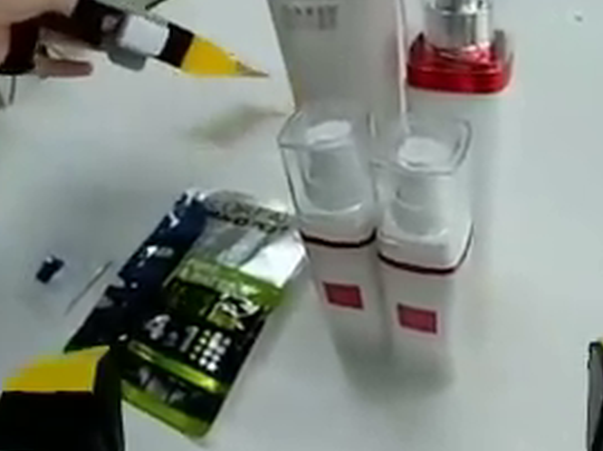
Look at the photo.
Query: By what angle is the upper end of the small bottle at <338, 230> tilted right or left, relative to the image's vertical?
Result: Left by 10 degrees.
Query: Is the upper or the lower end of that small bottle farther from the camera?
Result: Lower.
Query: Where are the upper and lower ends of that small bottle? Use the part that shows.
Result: <316, 104> and <362, 356>
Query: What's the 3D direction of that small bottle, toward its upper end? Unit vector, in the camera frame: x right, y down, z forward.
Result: (-0.18, -0.79, -0.59)
